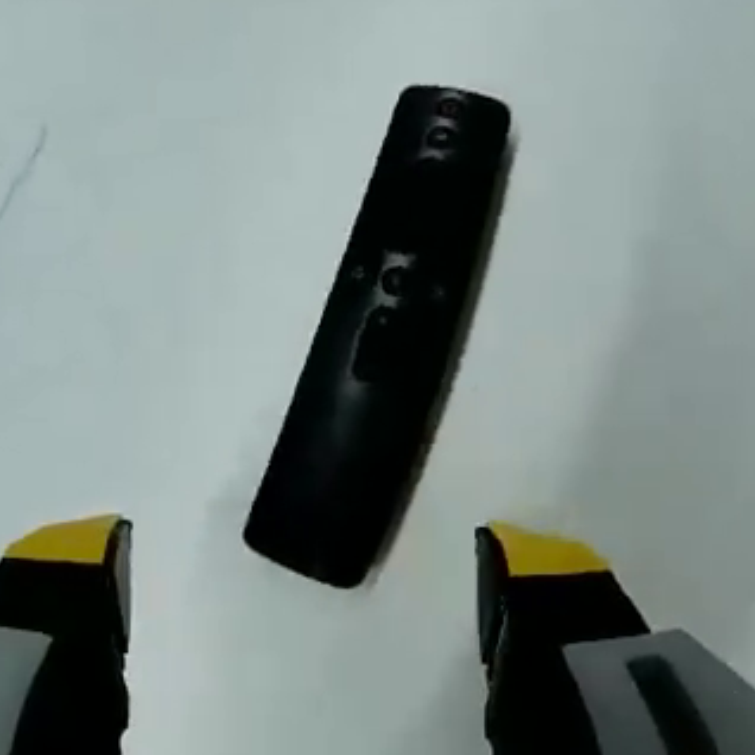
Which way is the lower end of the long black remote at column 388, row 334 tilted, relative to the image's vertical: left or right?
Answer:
left
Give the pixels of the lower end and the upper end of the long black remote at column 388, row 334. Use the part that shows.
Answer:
column 303, row 575 and column 457, row 88
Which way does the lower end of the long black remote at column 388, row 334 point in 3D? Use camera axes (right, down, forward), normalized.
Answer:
[-0.30, 0.95, -0.02]
